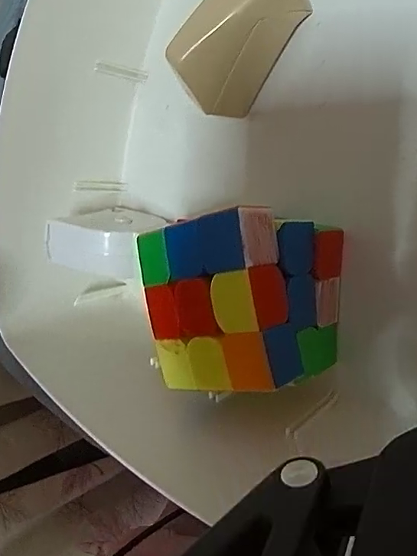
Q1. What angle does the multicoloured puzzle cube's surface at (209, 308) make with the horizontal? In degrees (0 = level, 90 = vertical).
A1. 1°.

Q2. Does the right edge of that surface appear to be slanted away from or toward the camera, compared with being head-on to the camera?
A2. Toward the camera.

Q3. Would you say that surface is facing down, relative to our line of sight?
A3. Yep.

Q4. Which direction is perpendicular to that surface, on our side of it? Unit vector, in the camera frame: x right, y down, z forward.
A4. [-0.68, 0.14, -0.72]

